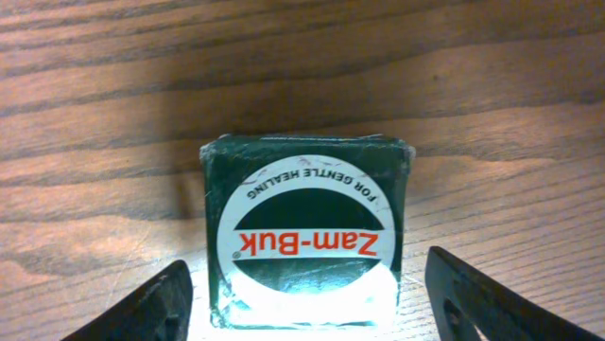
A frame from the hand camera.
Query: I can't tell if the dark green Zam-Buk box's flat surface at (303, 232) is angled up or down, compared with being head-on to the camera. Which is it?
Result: down
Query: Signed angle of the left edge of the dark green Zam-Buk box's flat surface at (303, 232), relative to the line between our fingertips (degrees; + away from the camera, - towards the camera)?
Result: -2
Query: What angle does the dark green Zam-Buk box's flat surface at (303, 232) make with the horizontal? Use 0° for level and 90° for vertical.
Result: 3°
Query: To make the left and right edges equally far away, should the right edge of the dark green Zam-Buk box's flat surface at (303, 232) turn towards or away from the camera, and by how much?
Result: turn it 3° towards the camera
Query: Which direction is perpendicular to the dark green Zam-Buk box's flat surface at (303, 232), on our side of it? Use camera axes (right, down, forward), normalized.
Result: (0.05, 0.12, -0.99)
